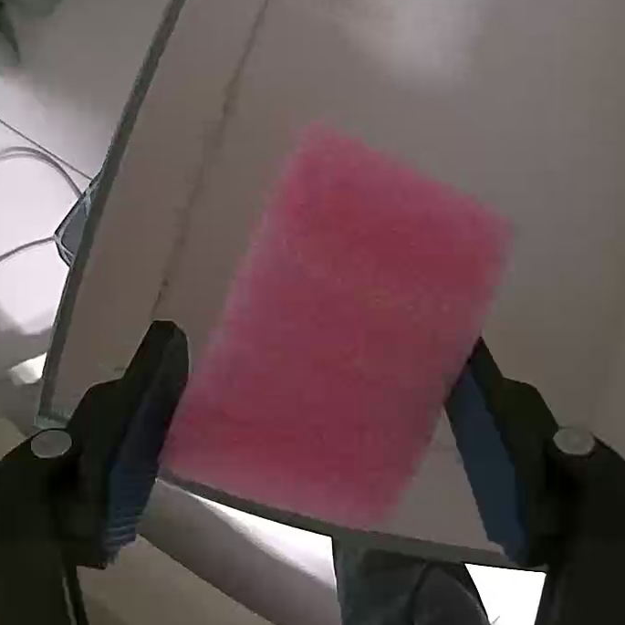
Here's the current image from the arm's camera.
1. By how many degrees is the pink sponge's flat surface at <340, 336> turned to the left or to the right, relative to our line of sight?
To the right by 5°.
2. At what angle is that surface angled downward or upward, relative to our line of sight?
Downward by 6°.
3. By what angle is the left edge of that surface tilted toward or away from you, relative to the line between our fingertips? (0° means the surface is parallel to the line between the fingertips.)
Toward me by 1°.
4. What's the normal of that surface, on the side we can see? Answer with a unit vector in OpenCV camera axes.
(0.03, 0.06, -1.00)
